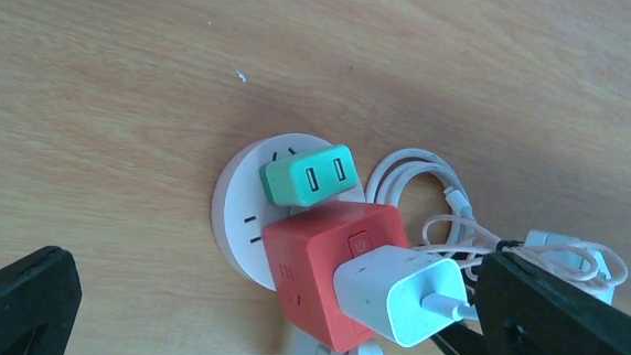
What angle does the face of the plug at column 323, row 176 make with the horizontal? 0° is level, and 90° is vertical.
1 degree.
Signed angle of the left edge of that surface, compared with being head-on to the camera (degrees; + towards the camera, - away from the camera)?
31
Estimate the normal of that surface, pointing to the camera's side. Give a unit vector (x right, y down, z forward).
[0.50, -0.04, -0.87]
